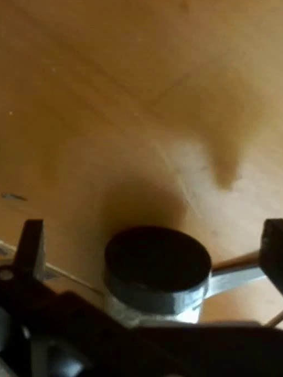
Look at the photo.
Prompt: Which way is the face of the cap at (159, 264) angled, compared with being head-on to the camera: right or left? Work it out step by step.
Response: Normal (right, down, forward): [0.07, -0.79, -0.61]
Result: right

